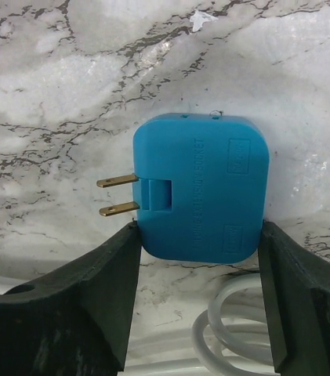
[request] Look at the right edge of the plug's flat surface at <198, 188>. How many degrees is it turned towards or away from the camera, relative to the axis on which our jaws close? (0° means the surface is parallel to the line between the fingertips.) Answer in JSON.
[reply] {"direction": "towards", "degrees": 3}
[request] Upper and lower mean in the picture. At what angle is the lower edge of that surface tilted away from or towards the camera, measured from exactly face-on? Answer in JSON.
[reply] {"direction": "away", "degrees": 19}
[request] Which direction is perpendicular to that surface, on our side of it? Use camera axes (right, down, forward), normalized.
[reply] [-0.22, 0.32, -0.92]
